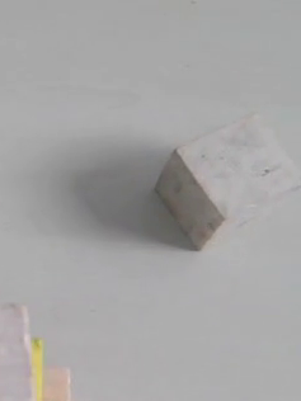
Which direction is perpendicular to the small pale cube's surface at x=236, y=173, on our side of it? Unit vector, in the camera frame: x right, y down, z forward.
x=0.19, y=-0.41, z=-0.89
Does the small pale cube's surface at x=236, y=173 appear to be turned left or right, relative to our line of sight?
right
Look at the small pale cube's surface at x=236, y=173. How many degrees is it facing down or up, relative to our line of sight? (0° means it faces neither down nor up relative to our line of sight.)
up by 27 degrees
